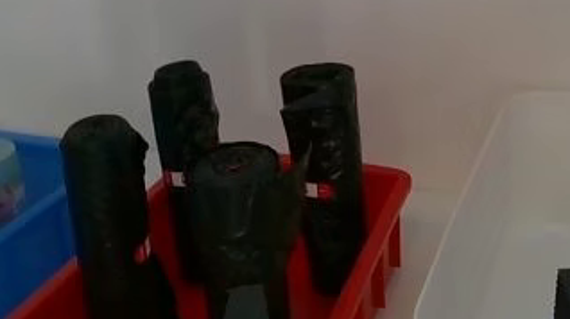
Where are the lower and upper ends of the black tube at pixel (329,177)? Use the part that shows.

(338,294) and (321,63)

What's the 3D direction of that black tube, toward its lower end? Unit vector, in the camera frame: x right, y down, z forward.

[0.10, 0.88, 0.46]

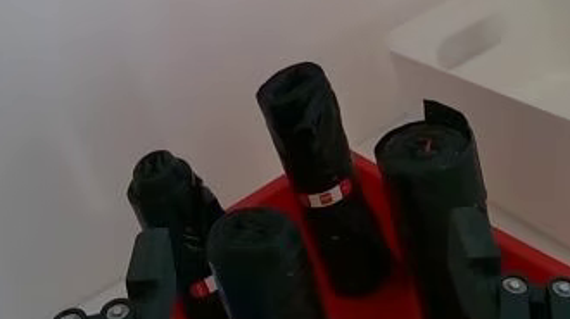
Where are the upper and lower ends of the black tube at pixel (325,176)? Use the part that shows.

(285,68) and (368,292)

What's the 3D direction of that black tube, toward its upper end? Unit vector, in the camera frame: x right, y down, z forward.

[-0.32, -0.80, -0.51]

